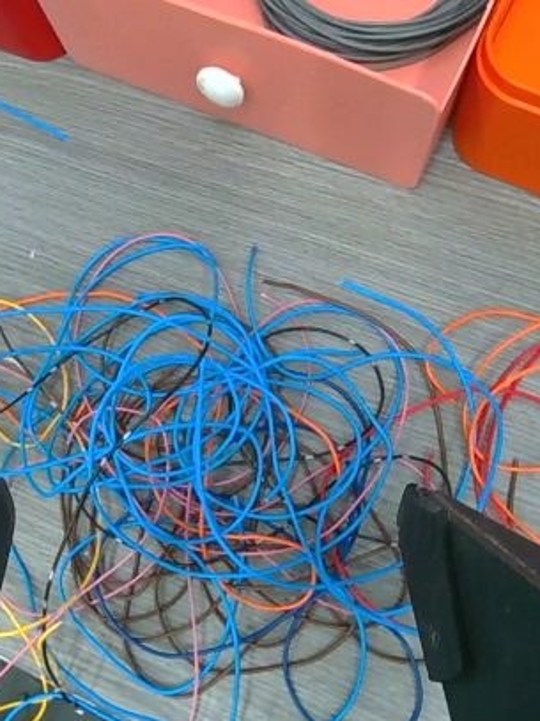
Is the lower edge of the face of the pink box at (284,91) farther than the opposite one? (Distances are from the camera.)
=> Yes
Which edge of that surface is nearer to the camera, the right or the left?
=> Right
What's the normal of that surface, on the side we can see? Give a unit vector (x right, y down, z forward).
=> [-0.44, 0.88, -0.19]
